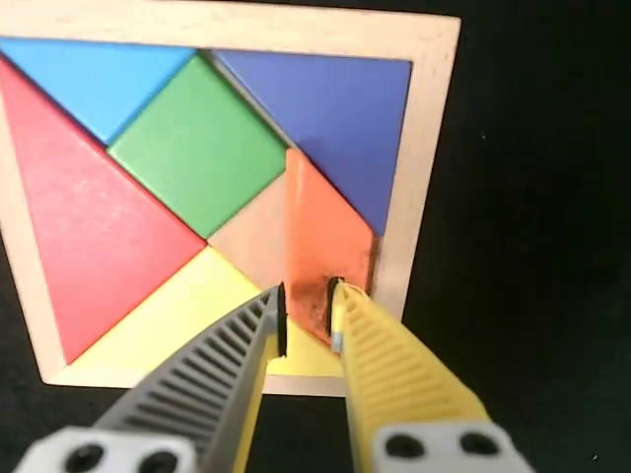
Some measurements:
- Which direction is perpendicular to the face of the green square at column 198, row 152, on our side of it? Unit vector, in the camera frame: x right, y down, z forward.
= x=0.01, y=0.43, z=-0.90
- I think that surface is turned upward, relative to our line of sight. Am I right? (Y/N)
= N
